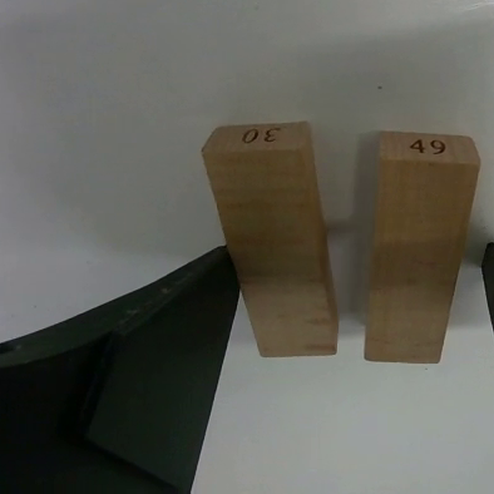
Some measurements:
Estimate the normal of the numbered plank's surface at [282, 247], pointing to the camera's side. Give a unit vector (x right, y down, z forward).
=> (-0.20, 0.67, -0.72)
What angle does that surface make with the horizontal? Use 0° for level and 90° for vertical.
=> 2°
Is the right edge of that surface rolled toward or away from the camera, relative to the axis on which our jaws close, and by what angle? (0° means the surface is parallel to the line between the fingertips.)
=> 0°
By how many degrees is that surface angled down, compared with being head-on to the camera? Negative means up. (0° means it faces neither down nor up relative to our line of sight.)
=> 43
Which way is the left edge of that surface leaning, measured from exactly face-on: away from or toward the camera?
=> Away
